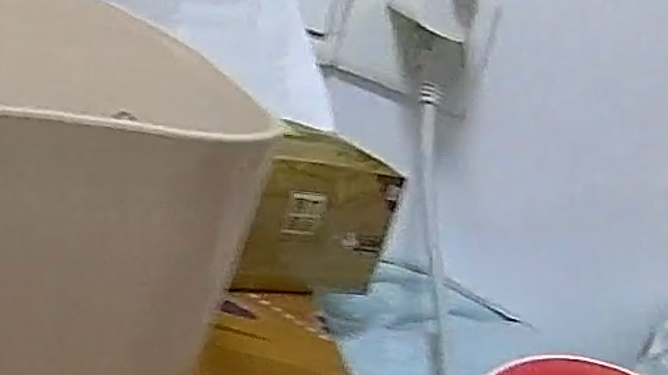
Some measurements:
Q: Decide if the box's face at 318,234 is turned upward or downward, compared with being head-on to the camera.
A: Down
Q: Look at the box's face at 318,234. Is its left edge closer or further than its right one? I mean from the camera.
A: Closer
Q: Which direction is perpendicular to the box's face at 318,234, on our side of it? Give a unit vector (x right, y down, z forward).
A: [0.63, 0.41, -0.66]
